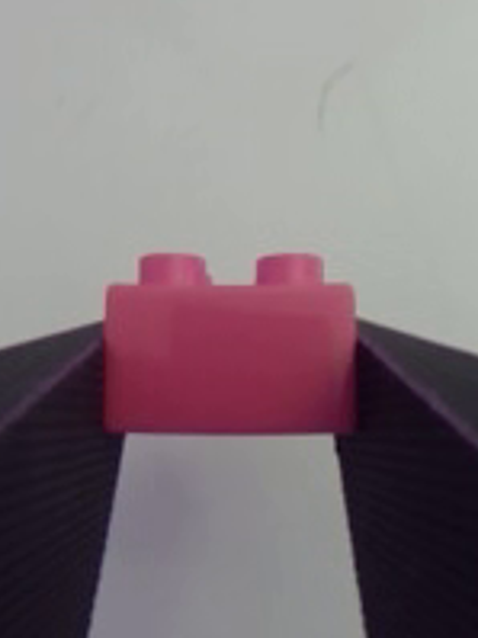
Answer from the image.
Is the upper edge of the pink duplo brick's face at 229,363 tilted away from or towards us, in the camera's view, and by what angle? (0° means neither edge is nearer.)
towards us by 9 degrees

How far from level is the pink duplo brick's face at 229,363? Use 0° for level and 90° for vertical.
16 degrees

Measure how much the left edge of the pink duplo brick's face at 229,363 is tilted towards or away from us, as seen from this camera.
away from us by 2 degrees

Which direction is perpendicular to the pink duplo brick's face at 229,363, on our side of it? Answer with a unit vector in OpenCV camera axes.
x=-0.03, y=0.10, z=-0.99

